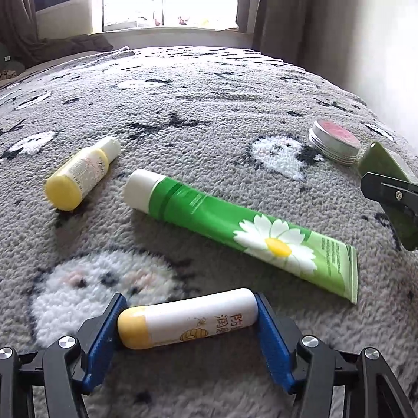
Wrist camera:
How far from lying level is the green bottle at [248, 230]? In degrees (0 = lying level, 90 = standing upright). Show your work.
Ends: right [365, 281]; left [126, 184]
Axis, left to right (right, down, forward): [0.93, 0.36, -0.11]
Up: [0.09, -0.69, -0.72]
Result: 5°

